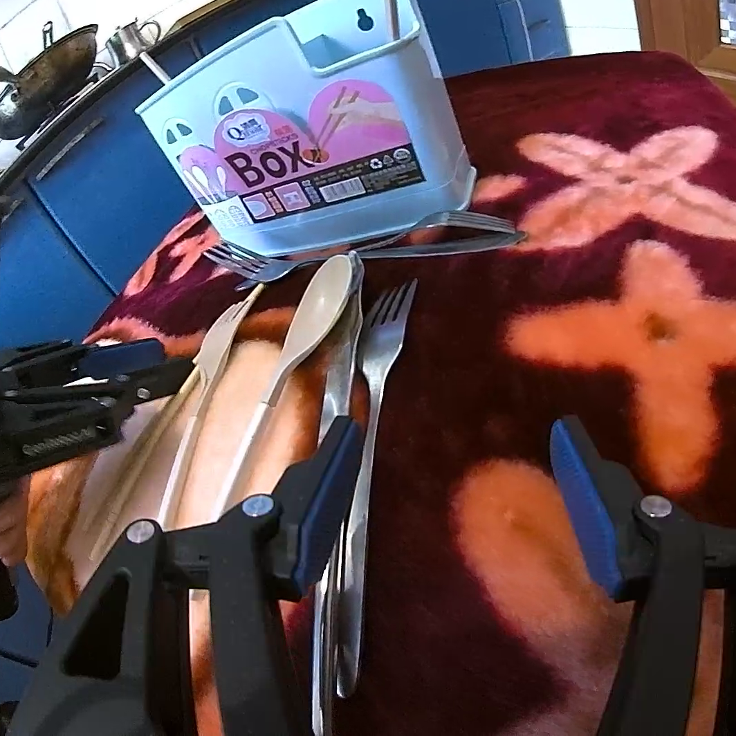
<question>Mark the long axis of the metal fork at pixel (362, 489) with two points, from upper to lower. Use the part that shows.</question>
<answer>(393, 276) and (346, 698)</answer>
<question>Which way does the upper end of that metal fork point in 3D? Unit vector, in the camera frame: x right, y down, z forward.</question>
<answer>(0.14, -0.82, 0.55)</answer>
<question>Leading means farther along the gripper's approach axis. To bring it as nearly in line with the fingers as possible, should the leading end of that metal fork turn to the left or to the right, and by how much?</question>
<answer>Turn it left by 1°</answer>
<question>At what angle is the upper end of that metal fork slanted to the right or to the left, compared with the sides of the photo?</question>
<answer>Right by 6°</answer>
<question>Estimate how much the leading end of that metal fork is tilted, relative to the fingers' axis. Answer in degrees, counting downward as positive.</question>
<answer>-34</answer>
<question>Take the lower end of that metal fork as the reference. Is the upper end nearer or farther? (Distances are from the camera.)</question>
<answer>Farther</answer>
